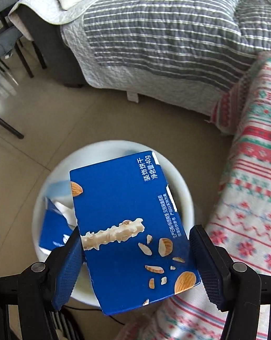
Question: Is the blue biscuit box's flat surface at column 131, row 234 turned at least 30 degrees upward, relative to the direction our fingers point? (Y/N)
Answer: Y

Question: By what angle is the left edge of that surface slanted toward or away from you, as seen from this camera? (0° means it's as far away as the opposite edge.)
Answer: 0 degrees.

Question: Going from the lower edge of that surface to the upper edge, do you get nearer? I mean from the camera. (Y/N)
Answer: N

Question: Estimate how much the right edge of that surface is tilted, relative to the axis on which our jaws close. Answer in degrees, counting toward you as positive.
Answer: -2

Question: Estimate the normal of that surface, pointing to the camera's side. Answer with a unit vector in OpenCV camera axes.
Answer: [0.02, -0.48, -0.88]

